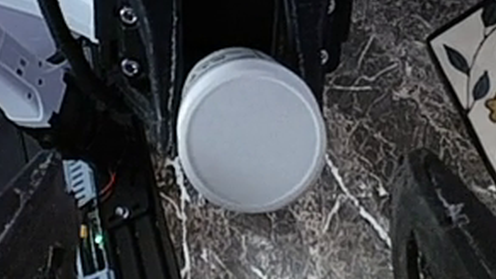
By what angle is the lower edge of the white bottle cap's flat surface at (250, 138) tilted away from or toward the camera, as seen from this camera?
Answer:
Away by 4°
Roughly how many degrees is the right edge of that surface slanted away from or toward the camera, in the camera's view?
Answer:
Toward by 4°
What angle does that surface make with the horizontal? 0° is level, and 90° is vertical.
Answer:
36°
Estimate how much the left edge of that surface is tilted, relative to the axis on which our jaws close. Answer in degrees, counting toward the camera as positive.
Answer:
-6
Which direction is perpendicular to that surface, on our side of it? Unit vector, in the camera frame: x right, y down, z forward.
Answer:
[-0.08, 0.07, -0.99]
